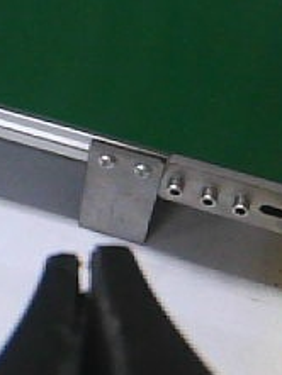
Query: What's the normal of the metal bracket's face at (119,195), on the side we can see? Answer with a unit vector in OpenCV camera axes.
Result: [-0.26, 0.79, -0.55]
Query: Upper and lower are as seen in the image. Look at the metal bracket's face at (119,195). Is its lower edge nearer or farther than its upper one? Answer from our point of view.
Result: Farther.
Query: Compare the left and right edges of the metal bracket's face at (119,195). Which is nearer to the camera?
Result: The right edge.
